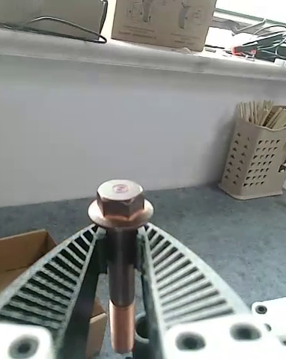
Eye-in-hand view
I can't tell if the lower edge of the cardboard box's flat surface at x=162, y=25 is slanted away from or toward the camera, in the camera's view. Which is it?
away from the camera
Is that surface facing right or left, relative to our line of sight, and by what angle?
right by 27°
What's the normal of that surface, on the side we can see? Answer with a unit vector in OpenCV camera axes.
(0.40, 0.52, -0.76)
